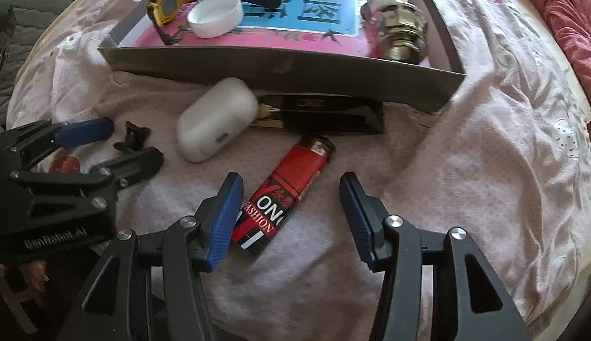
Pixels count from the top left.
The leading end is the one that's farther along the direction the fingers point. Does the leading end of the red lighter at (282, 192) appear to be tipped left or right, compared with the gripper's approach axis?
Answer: right
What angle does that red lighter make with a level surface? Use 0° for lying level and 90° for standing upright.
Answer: 3°
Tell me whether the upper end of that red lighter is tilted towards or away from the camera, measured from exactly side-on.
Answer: away from the camera
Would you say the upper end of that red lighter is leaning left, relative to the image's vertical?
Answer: no
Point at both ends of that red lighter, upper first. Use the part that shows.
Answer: (322, 135) and (239, 247)
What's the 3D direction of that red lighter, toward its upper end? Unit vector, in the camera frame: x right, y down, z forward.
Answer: [0.56, -0.78, 0.29]
